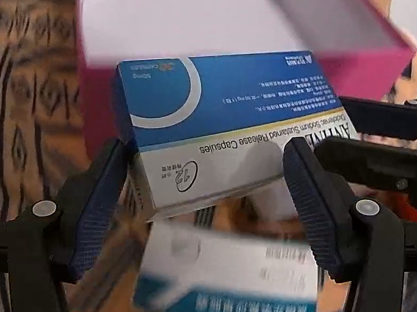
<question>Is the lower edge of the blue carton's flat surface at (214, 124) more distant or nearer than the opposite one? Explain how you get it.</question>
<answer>Normal (right, down, forward): x=0.30, y=-0.36, z=-0.89
Result: Nearer.</answer>
